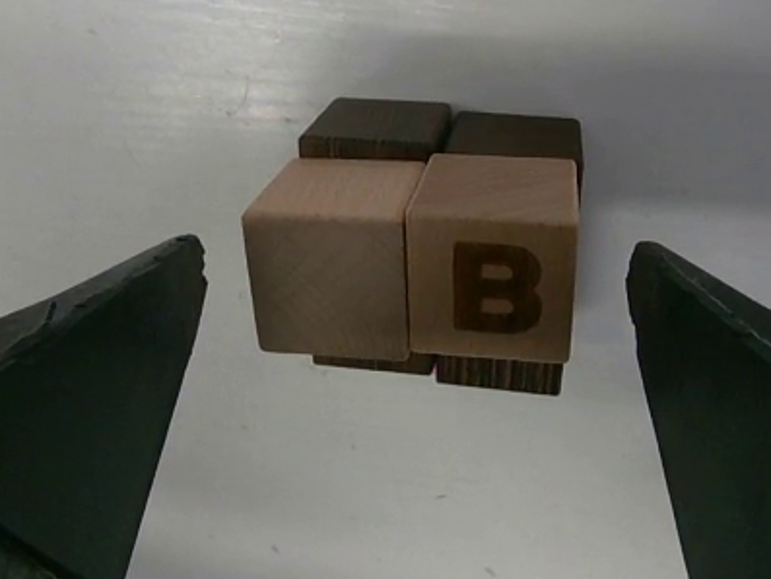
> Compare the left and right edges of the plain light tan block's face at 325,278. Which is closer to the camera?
right
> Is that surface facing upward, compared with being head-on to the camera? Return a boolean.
false
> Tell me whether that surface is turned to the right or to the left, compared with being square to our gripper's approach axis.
left
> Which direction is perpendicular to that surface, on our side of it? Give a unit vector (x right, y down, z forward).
[-0.21, 0.49, -0.84]
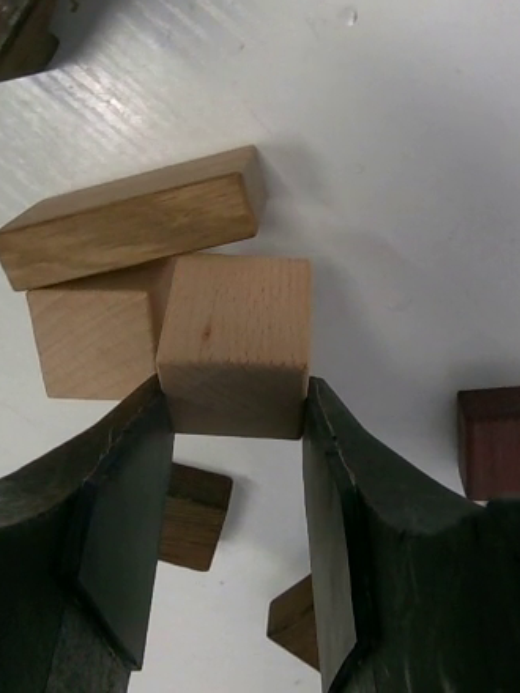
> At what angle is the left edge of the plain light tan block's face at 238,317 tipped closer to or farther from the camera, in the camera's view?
farther by 5 deg
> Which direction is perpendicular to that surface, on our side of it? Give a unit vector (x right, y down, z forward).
[-0.05, -0.60, -0.80]
